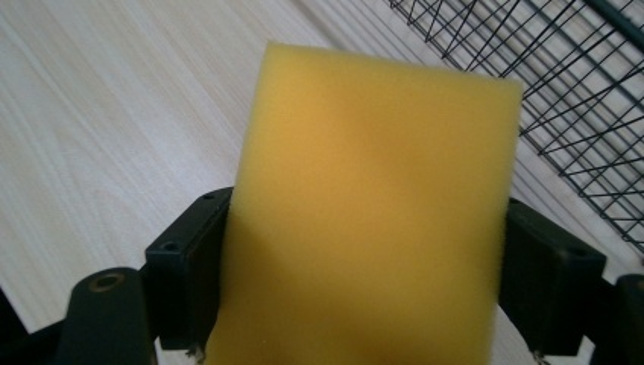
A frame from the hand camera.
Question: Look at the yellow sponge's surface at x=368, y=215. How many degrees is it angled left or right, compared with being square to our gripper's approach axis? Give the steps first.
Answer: Normal (right, down, forward): (-0.04, -0.05, -1.00)
Fingers: (-0.01, -0.29, 0.96)
Result: 3 deg left

